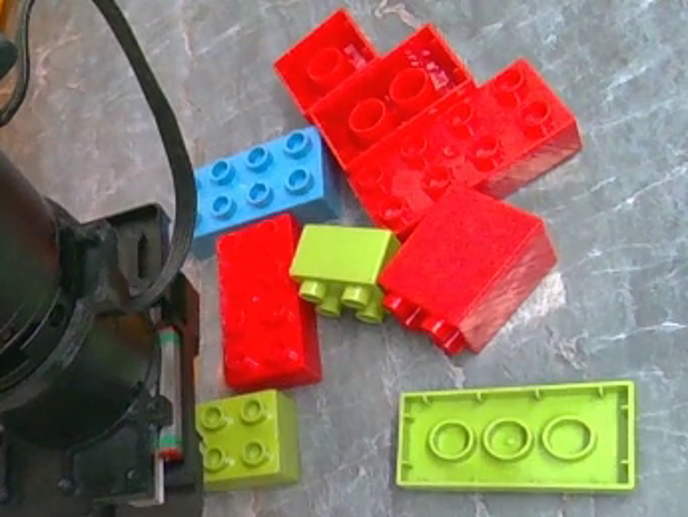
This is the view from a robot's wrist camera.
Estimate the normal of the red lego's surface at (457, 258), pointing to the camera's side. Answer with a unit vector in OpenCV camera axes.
x=-0.33, y=-0.35, z=-0.88
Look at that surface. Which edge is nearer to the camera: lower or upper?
the lower edge
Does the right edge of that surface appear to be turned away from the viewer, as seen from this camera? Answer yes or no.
no
